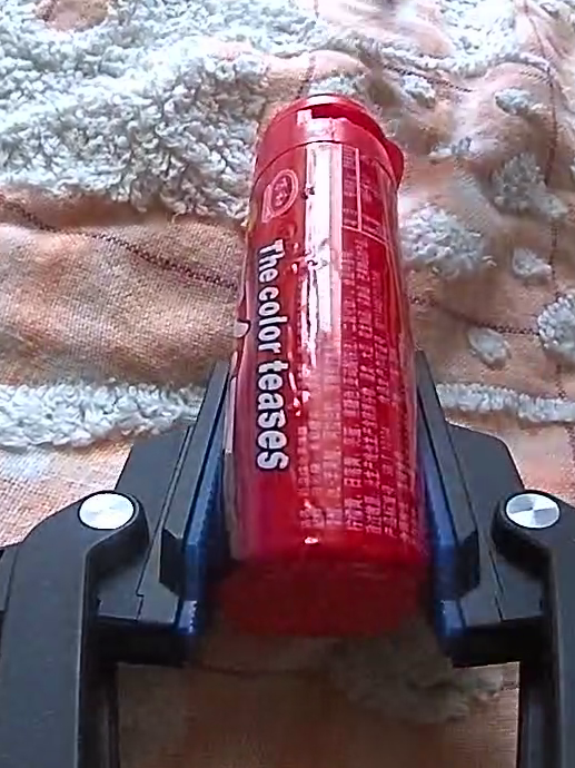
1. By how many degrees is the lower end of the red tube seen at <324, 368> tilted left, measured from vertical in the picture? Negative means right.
-1
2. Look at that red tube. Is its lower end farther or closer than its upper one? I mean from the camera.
closer
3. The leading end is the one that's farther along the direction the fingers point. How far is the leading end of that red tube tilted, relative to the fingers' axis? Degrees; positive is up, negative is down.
32
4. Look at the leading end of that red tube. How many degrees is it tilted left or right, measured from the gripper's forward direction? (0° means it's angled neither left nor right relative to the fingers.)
0°
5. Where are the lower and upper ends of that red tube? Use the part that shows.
<327, 636> and <320, 97>
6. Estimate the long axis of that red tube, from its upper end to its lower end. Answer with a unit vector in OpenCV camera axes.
[-0.02, 0.87, -0.49]
